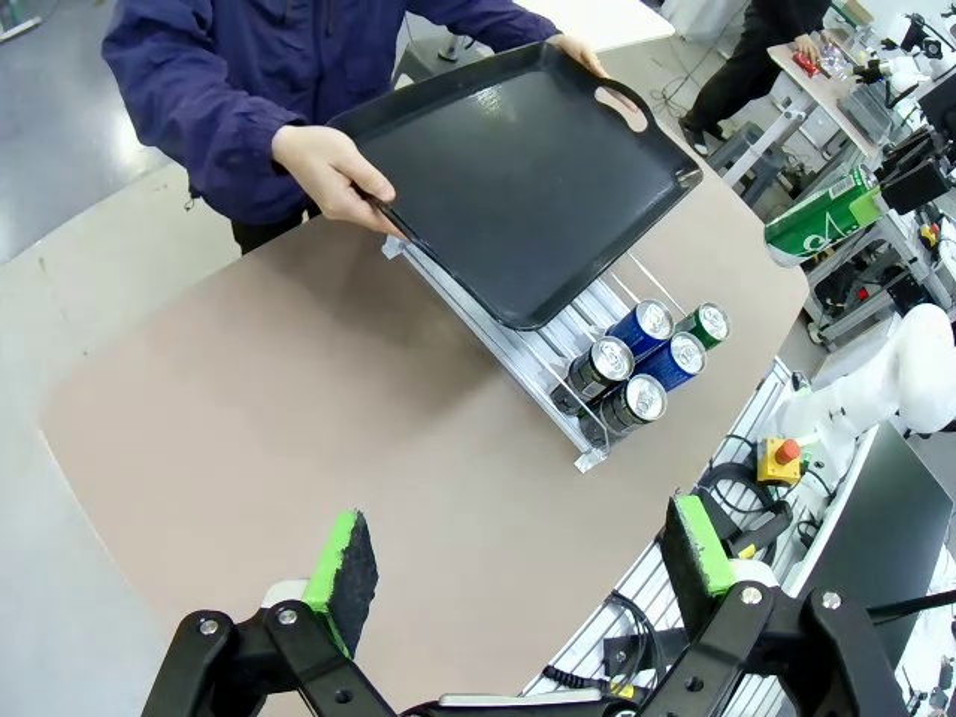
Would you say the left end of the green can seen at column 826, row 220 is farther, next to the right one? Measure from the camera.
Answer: yep
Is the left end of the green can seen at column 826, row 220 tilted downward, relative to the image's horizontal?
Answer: yep
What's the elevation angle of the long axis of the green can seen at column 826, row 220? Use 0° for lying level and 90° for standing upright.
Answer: 84°
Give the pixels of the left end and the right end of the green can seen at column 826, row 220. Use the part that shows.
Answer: column 771, row 255 and column 879, row 184
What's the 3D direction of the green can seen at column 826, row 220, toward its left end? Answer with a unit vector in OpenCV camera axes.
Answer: (-0.29, 0.29, 0.91)
